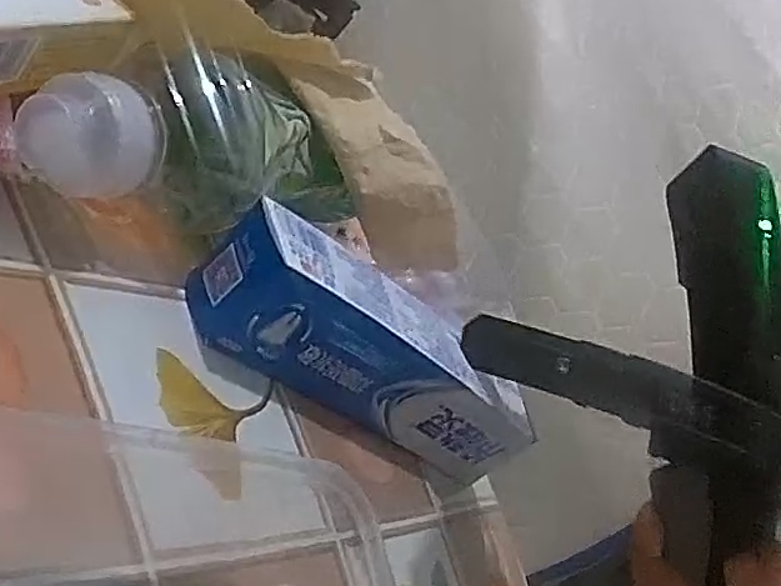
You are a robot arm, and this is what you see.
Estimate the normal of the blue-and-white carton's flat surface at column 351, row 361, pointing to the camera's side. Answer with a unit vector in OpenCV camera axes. (0.34, 0.68, -0.65)
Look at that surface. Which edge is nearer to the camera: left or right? left
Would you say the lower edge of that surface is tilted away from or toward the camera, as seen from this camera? away
